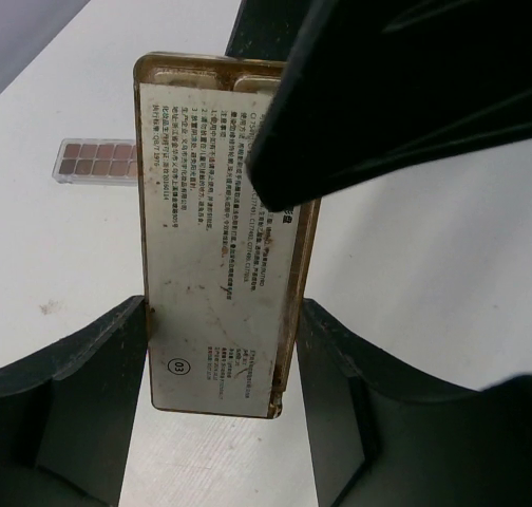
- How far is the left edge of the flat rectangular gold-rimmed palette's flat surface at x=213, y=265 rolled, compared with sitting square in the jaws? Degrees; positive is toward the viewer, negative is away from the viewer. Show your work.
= Normal (right, down, forward): (-0.01, 0.50, -0.87)
Line between the fingertips: (1.00, 0.00, 0.06)
Result: -4
